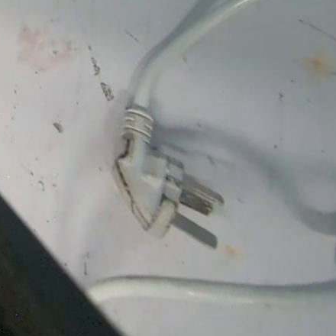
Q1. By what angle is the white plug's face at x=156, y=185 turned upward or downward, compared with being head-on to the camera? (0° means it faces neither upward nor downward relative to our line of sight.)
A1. Up by 5 degrees

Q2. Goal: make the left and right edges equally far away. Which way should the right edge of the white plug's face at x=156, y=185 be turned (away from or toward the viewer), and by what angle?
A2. Turn it toward the viewer by 22 degrees

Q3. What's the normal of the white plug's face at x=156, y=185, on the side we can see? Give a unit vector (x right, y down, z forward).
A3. [0.39, -0.11, -0.91]

